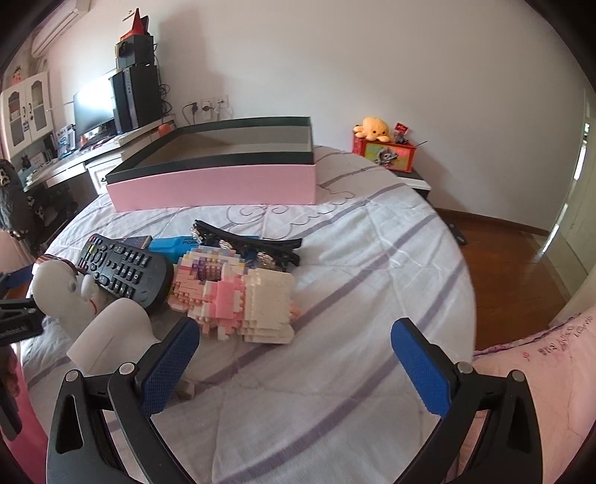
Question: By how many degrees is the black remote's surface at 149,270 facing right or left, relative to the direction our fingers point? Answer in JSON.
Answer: {"direction": "left", "degrees": 12}

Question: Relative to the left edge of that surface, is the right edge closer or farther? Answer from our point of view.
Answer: Closer

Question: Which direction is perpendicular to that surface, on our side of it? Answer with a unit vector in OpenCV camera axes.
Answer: (-0.14, -0.51, -0.85)

